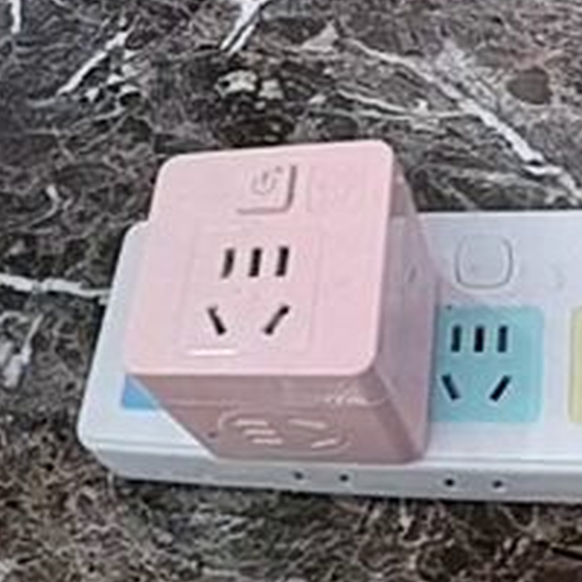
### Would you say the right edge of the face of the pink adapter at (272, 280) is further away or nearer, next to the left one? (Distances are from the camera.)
nearer

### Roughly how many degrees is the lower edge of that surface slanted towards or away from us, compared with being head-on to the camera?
29 degrees towards

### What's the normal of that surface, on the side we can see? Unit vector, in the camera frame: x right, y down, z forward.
[-0.28, -0.46, -0.85]

